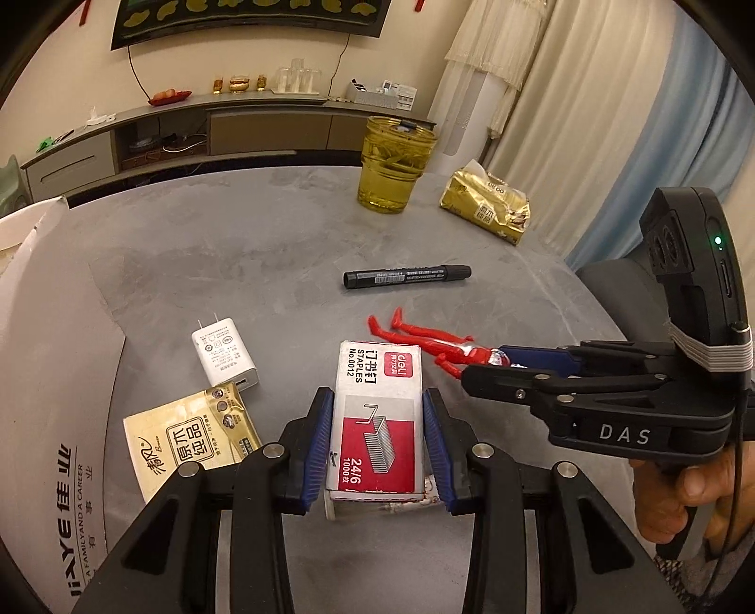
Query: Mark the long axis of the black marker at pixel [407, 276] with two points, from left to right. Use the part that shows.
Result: [343, 282] and [471, 271]
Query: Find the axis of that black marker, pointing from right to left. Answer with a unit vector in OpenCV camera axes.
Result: [-0.91, 0.13, -0.40]
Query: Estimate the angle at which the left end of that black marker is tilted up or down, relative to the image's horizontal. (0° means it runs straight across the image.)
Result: down by 5°
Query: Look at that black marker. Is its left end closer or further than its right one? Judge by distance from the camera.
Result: closer
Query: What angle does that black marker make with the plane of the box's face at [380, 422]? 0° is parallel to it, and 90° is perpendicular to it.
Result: 7°
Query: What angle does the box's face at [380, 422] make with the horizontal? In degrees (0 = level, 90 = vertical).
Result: 8°
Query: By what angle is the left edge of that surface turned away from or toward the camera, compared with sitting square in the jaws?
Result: toward the camera by 6°
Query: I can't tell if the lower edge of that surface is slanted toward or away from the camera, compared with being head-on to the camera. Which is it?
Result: toward the camera
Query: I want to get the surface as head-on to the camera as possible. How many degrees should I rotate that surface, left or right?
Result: turn it left by 7°
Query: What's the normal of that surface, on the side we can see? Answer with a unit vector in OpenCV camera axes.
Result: [0.11, -0.62, -0.77]
